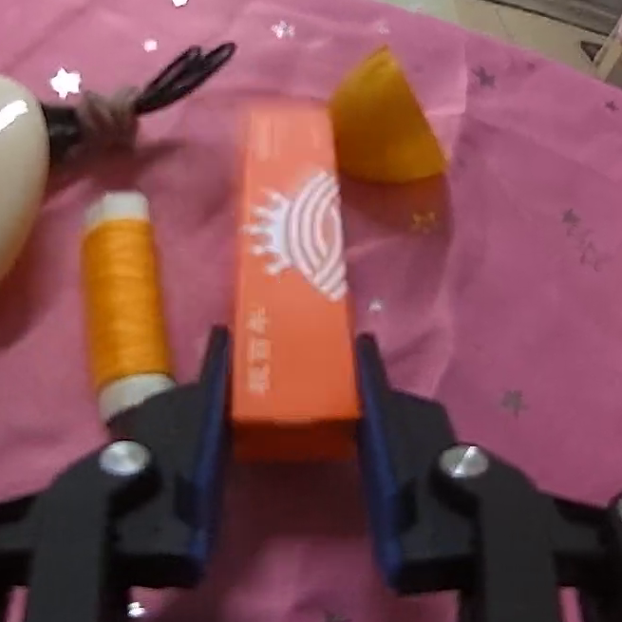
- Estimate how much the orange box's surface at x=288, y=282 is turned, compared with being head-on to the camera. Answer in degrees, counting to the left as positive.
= -3
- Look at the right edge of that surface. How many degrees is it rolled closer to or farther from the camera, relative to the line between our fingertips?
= 3 deg farther.
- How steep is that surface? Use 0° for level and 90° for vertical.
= 7 deg.
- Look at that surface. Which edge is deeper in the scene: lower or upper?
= Upper.
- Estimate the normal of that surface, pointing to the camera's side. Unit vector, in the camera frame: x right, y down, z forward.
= (0.08, -0.53, -0.85)
